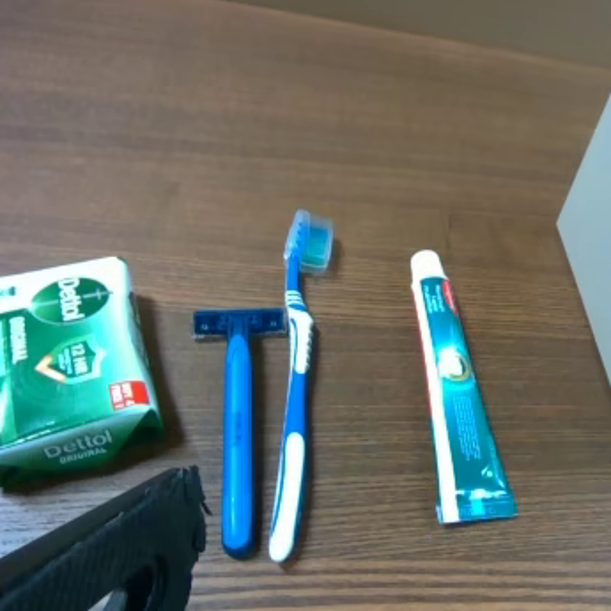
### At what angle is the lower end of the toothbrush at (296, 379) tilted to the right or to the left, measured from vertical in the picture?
3° left

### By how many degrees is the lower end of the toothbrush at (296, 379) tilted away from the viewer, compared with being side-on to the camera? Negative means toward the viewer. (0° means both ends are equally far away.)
-38

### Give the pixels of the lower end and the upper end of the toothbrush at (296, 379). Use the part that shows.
(288, 561) and (305, 211)

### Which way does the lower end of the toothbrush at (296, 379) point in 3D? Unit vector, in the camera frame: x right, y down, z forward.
(-0.03, 0.74, -0.67)

